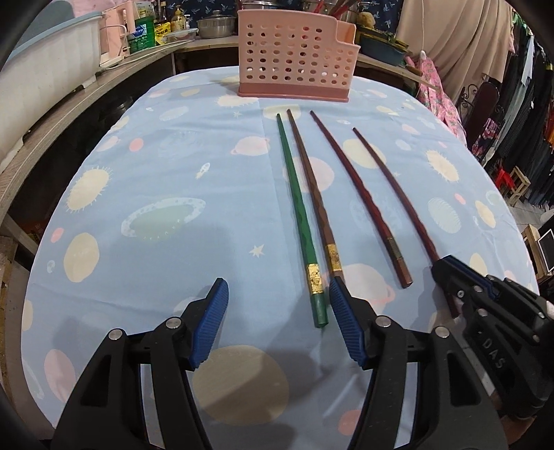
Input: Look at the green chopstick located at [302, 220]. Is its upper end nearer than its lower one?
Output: No.
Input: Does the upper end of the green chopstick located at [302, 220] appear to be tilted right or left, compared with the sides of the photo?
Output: Left.
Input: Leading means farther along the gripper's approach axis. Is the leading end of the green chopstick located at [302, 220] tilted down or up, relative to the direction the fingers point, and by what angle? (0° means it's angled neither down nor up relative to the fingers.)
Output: Up by 40 degrees.
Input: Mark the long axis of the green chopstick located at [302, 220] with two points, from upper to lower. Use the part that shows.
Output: [277, 114] and [322, 327]
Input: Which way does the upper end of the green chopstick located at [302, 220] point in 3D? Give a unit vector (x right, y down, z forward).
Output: x=-0.11, y=-0.82, z=0.56
